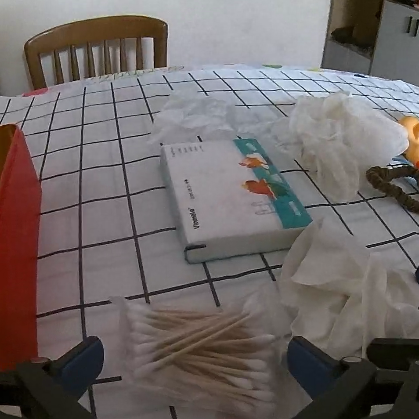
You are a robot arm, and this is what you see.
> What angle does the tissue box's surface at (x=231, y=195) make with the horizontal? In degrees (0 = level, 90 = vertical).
1 degree
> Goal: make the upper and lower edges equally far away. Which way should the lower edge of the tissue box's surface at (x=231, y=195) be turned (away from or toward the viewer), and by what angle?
turn it away from the viewer by 51 degrees
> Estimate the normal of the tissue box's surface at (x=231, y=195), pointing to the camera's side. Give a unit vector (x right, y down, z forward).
x=0.04, y=-0.74, z=-0.67
